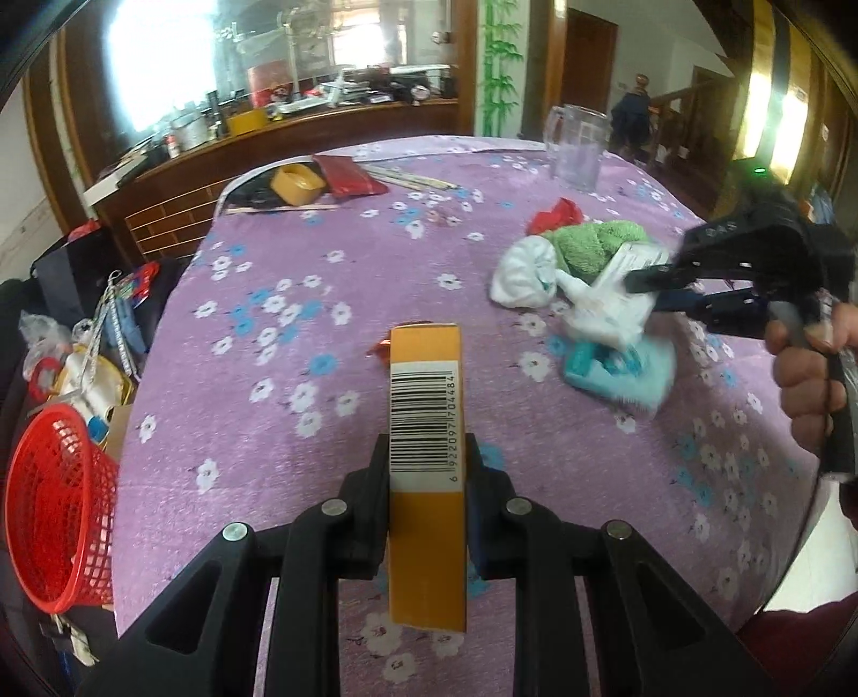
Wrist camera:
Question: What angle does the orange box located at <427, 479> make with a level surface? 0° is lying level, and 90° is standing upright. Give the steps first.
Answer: Ends: upper <427, 322>; lower <427, 633>
Axis, lower to upper (right, down, forward): [0.00, -0.95, 0.31]
Up: [0.00, -0.64, -0.77]
Result: 21 deg

